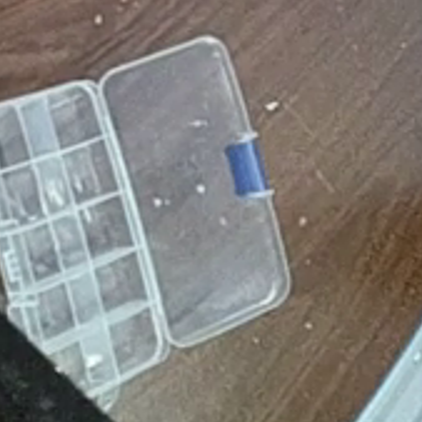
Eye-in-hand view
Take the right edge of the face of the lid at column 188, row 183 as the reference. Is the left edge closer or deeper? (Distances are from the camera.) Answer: Closer.
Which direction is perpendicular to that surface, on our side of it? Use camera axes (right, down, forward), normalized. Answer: (0.72, -0.14, -0.68)
